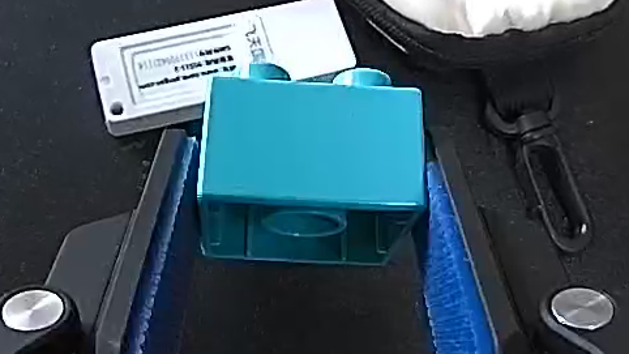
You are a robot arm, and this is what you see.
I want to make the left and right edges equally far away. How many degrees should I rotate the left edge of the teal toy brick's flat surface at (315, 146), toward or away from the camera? turn it away from the camera by 8 degrees
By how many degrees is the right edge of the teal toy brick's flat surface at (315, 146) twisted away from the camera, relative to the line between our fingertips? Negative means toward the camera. 6
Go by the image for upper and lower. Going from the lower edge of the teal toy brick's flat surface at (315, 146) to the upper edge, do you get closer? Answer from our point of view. no
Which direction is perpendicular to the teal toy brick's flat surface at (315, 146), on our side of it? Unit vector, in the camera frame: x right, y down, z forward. [0.13, -0.26, -0.96]
